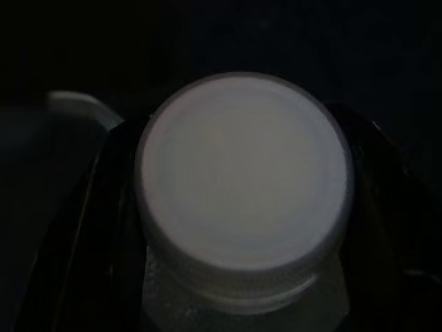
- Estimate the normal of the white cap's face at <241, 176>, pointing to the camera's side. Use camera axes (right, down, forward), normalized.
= (0.06, -0.34, -0.94)
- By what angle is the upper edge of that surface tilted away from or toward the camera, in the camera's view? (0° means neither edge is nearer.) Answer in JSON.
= {"direction": "away", "degrees": 19}
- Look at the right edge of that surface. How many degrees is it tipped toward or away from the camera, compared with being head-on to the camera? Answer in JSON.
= {"direction": "away", "degrees": 6}
